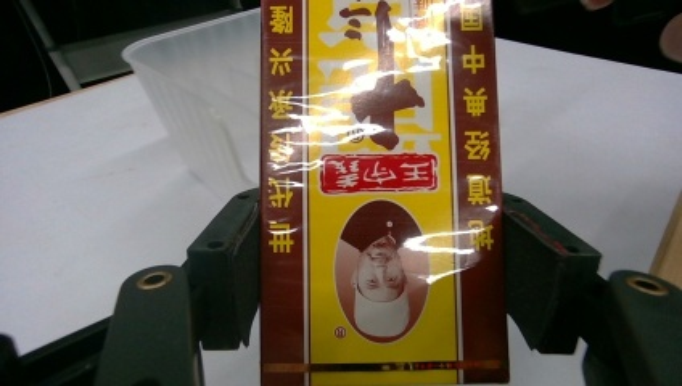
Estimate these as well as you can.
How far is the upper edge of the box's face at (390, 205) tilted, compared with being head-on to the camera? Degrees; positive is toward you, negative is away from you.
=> 0
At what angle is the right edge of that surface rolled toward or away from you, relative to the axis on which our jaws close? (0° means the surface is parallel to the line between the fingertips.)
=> 0°
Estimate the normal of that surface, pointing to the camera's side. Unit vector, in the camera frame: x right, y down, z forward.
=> [0.00, -0.04, -1.00]
